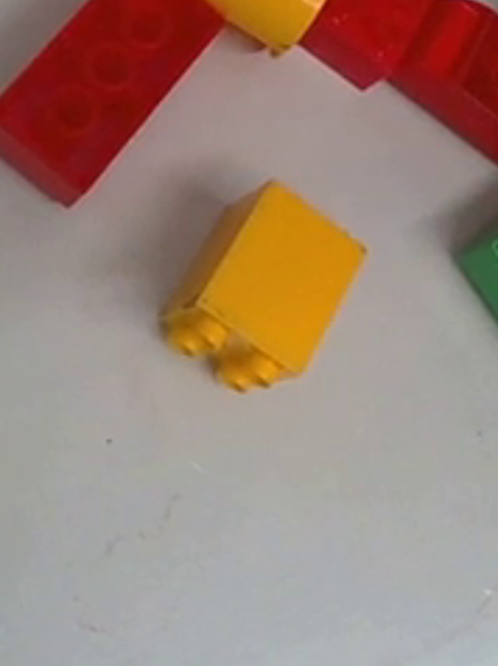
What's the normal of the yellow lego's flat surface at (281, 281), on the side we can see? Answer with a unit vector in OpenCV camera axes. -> [0.33, -0.11, -0.94]
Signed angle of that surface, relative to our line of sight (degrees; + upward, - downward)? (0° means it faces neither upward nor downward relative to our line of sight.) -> 9
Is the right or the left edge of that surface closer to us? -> left
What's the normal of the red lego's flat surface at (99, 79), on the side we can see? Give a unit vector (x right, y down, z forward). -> [0.37, -0.05, -0.93]
